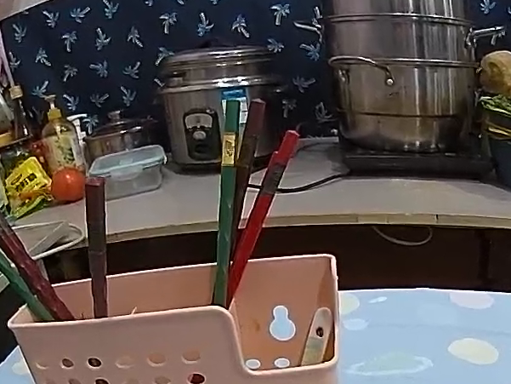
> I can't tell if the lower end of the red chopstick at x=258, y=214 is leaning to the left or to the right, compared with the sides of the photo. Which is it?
Left
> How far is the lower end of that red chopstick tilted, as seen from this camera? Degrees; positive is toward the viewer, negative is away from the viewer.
1
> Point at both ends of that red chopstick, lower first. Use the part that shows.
x=224, y=301 and x=292, y=129
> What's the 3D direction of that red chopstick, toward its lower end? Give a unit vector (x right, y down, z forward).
[-0.35, 0.93, -0.06]
